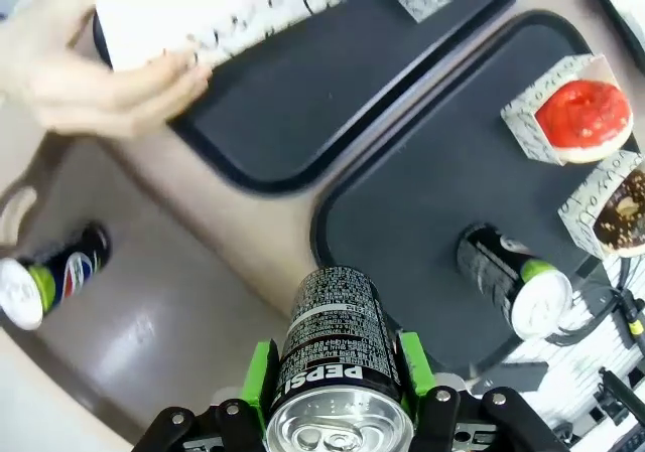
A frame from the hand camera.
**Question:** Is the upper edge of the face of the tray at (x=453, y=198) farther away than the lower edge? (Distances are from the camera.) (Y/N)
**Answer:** N

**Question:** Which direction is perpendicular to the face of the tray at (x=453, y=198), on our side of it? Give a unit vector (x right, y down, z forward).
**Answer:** x=0.04, y=0.27, z=-0.96

